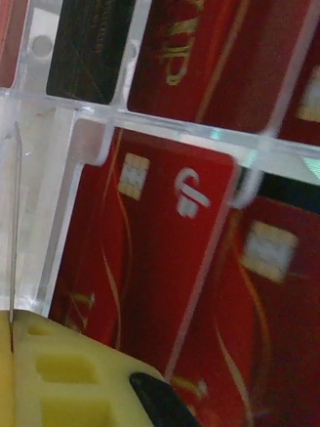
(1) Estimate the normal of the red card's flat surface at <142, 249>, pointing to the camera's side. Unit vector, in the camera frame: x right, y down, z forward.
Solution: [-0.67, -0.02, -0.74]
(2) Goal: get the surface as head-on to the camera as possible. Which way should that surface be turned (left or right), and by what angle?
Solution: Turn it 44° right.
